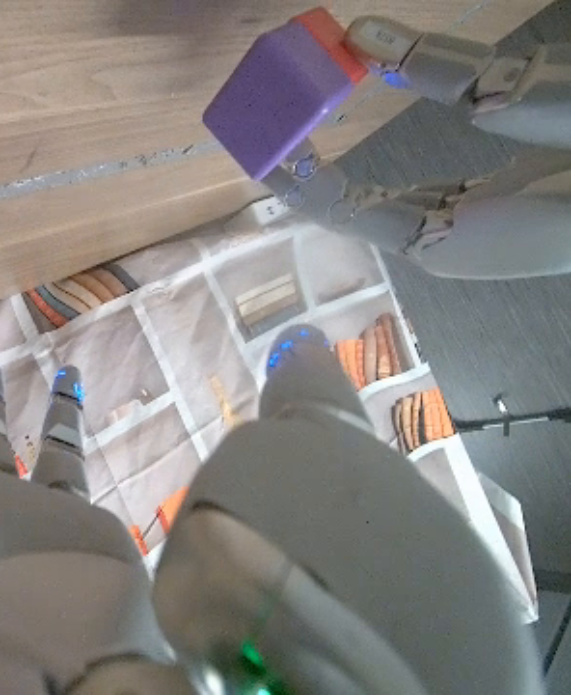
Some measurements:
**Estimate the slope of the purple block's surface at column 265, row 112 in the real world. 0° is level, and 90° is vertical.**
70°.

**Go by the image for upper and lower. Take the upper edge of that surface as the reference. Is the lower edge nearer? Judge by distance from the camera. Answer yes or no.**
No.

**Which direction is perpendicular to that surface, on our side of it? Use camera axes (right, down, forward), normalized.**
[-0.17, 0.54, -0.82]

